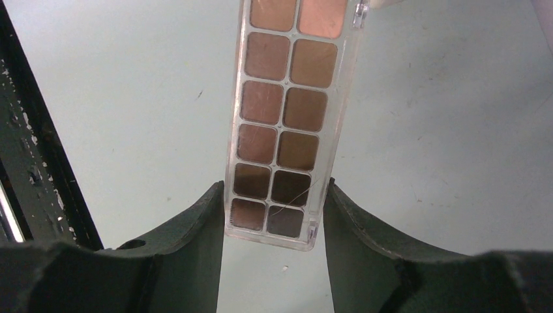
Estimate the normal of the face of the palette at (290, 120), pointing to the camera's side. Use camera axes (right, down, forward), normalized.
x=-0.12, y=0.30, z=-0.95
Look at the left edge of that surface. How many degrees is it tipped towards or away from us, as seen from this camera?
4 deg away
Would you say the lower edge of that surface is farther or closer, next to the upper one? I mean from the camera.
farther
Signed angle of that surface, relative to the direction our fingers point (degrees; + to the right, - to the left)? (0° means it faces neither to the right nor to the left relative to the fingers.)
-8
